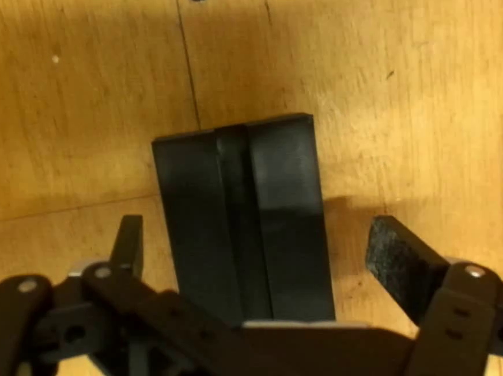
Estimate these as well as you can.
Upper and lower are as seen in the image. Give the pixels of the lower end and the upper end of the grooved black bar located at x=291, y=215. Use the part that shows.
x=306, y=320 and x=277, y=117

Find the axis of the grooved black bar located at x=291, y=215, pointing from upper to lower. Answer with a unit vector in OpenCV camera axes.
[0.15, 0.95, 0.29]

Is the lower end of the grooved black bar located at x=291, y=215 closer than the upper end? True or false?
False.

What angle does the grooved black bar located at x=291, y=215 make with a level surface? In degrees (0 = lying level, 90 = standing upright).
1 degree.

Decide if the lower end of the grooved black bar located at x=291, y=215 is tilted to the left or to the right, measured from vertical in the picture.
To the right.

